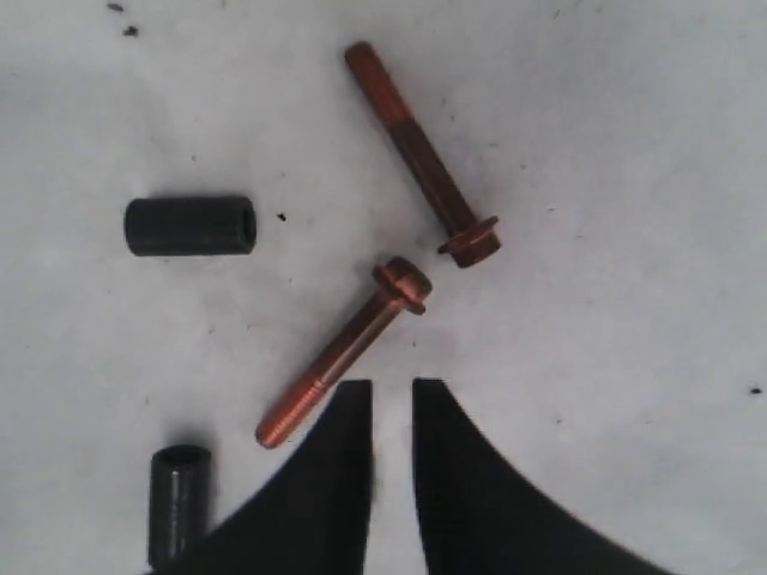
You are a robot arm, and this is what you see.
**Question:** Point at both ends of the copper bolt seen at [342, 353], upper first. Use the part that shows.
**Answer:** [418, 269] and [260, 443]

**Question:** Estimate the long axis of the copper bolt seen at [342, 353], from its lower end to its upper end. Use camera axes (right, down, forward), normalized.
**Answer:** x=0.66, y=-0.73, z=-0.18

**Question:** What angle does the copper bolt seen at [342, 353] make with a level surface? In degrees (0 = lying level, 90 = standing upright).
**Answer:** 6°

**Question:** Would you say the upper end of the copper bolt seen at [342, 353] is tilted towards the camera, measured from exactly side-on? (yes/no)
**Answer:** yes

